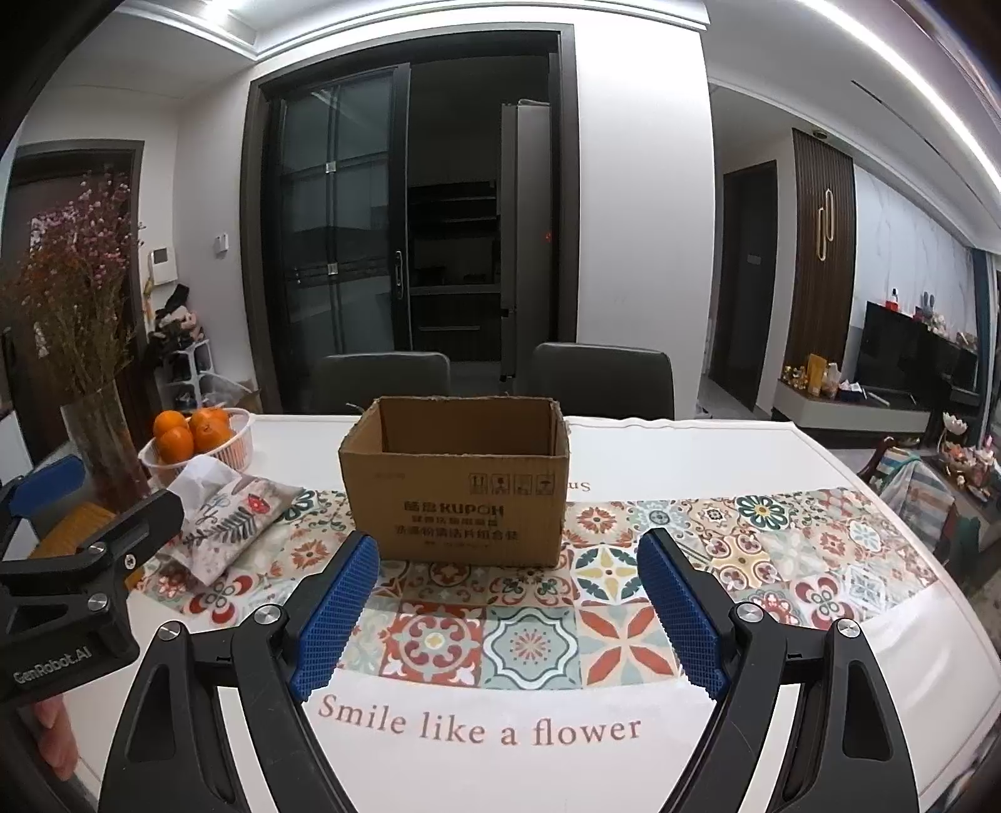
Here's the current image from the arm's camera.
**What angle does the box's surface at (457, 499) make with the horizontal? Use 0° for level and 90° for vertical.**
88 degrees

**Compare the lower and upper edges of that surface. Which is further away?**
the lower edge

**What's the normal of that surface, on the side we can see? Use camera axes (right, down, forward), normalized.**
x=-0.05, y=0.41, z=-0.91

